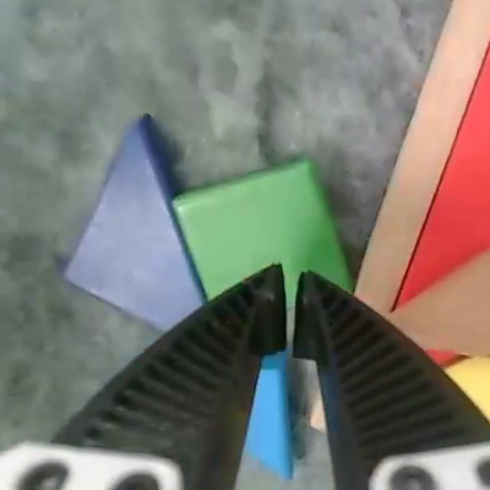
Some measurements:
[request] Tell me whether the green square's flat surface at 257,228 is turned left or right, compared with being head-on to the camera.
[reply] left
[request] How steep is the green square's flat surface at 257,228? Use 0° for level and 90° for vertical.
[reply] 4°
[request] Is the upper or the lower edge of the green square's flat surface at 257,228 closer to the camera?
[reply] the upper edge
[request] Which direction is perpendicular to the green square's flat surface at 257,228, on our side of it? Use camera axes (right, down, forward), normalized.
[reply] (-0.21, 0.34, -0.92)
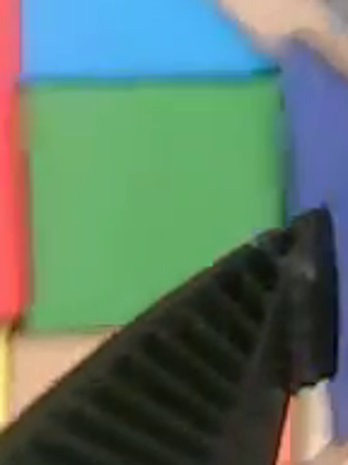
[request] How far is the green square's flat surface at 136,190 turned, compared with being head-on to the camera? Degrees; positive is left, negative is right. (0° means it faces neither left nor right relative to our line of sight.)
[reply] -2
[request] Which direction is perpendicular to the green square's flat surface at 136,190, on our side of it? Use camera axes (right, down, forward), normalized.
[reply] (0.07, 0.37, -0.93)
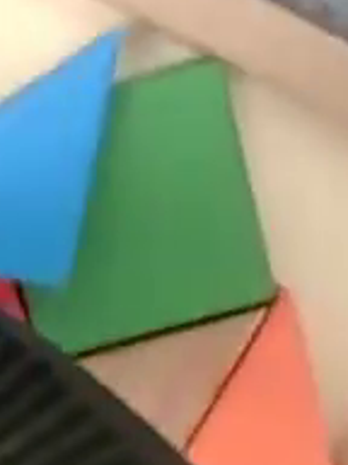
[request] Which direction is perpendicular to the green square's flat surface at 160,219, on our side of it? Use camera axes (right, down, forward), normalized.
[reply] (0.31, 0.19, -0.93)
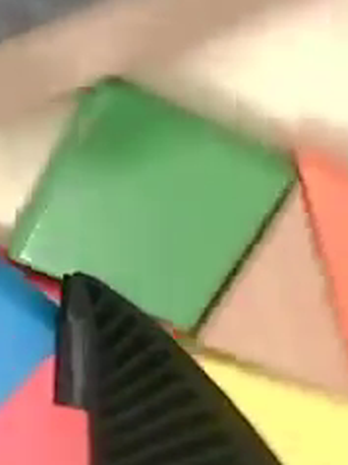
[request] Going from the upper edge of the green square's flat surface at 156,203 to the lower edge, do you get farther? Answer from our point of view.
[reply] yes
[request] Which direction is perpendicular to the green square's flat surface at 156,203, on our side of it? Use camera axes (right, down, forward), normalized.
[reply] (0.15, 0.48, -0.87)
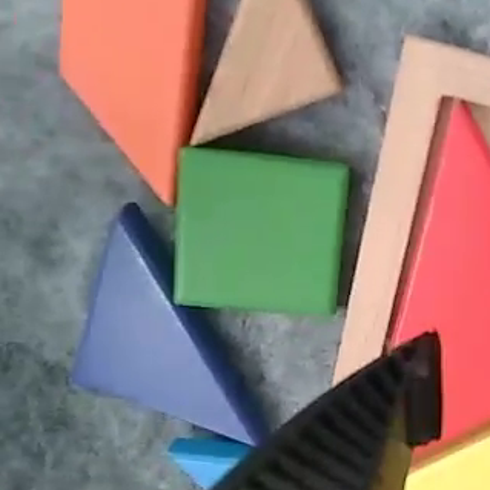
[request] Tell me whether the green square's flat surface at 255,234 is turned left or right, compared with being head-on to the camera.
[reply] left
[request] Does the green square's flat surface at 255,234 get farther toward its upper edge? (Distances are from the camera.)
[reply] no
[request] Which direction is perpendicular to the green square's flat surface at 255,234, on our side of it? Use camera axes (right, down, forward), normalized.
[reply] (-0.20, 0.25, -0.95)
